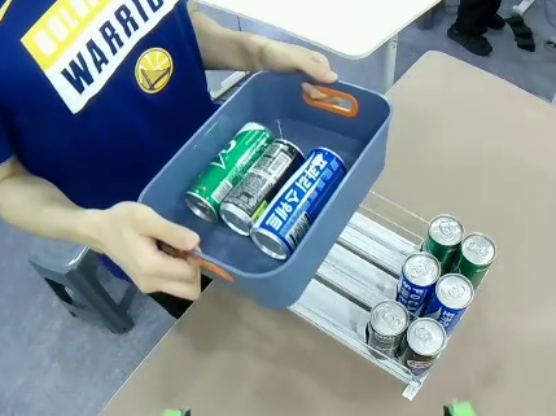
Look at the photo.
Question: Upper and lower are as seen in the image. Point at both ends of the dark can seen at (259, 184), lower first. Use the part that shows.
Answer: (226, 225) and (293, 144)

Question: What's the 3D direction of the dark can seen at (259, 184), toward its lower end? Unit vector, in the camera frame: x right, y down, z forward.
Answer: (-0.56, 0.71, -0.42)

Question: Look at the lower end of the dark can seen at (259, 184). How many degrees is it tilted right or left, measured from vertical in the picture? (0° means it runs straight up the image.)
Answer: 40° left

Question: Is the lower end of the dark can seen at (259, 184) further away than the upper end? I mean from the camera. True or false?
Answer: false

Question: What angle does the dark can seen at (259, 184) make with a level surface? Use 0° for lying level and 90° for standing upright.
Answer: 0°

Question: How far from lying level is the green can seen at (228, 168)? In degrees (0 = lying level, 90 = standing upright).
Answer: 4°

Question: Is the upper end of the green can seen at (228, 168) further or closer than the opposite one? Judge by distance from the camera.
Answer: further

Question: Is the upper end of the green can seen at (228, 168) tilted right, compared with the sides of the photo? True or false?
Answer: true

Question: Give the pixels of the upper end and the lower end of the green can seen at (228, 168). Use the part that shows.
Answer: (264, 126) and (192, 212)

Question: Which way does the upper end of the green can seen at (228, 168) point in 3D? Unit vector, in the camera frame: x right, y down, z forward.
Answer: (0.56, -0.75, 0.35)

